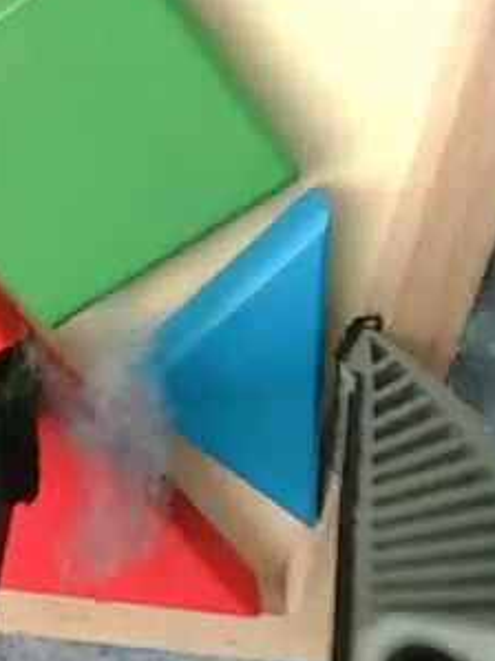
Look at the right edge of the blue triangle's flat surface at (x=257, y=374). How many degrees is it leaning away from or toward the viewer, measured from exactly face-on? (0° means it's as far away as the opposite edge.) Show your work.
Normal (right, down, forward): (0.06, 0.55, -0.84)
Result: away from the viewer by 5 degrees
